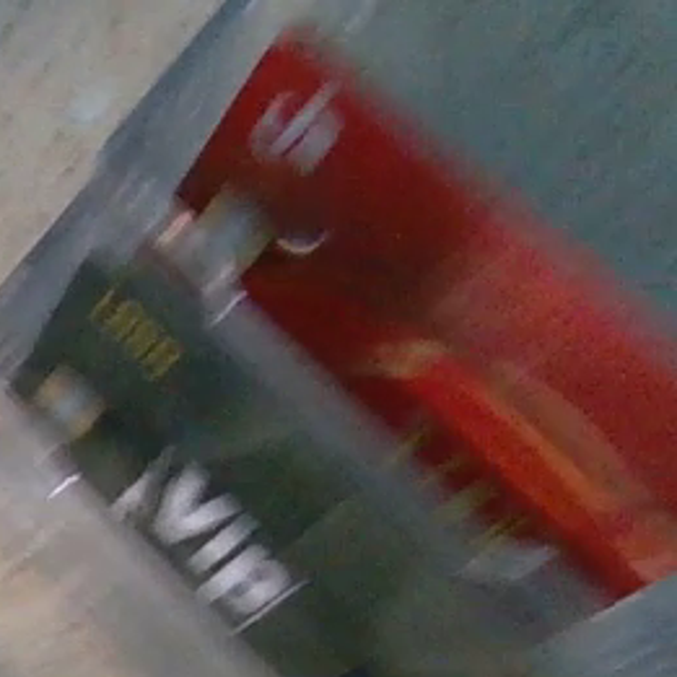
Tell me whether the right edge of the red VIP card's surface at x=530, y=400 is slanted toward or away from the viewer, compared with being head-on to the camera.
toward the viewer
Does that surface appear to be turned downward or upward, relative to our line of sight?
downward
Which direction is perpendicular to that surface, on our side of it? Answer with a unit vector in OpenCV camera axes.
[-0.32, 0.12, -0.94]
